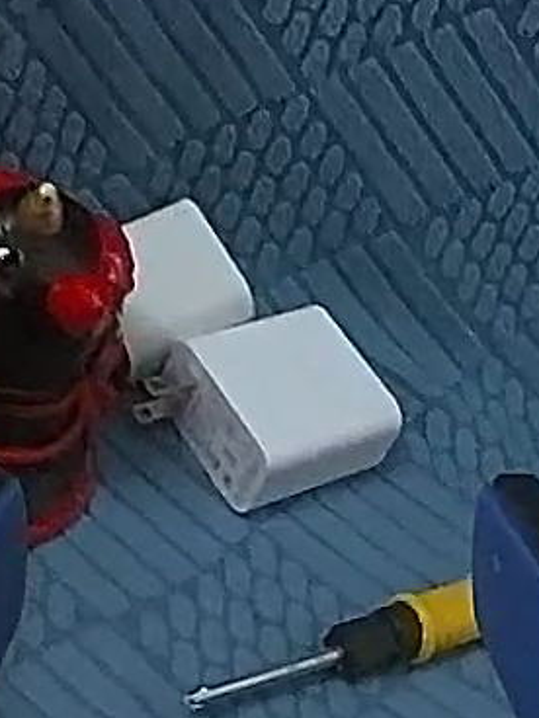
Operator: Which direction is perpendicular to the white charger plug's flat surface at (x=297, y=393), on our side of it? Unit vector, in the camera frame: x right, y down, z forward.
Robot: (0.34, -0.63, -0.70)
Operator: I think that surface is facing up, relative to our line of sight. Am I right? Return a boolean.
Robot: true
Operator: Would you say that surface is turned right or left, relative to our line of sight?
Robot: right
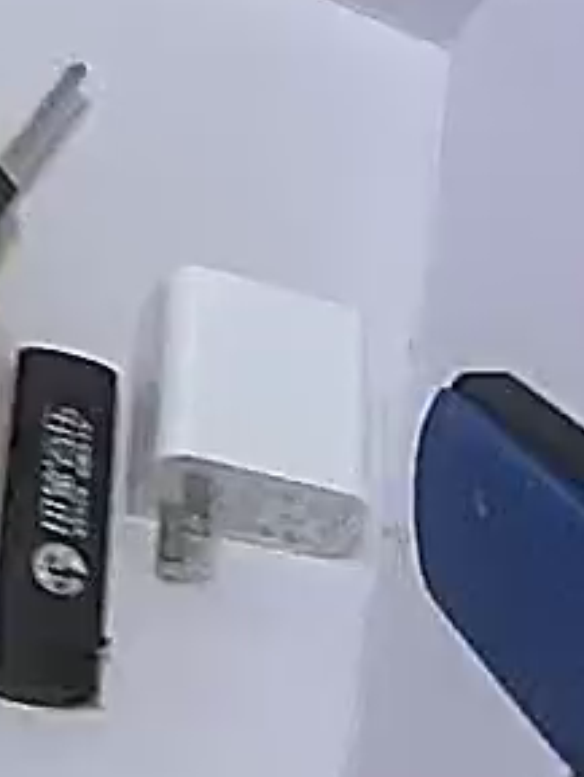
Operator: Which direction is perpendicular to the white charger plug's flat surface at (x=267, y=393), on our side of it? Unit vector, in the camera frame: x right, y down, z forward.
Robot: (0.45, -0.47, -0.76)
